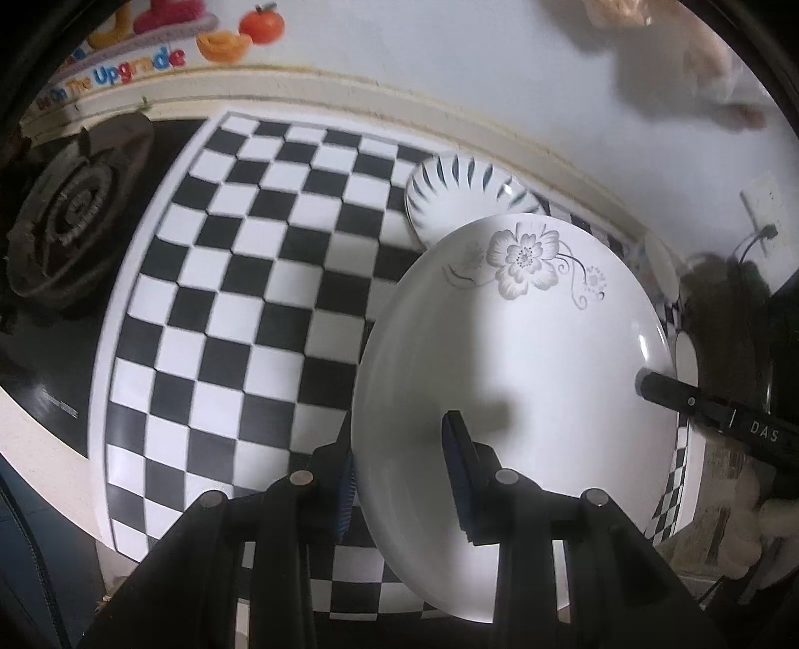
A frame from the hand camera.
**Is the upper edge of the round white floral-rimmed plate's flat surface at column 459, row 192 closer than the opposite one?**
no

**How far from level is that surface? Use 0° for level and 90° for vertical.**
1°

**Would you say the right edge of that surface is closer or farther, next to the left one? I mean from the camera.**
farther

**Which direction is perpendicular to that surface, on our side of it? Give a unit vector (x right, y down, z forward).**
(0.26, -0.17, -0.95)

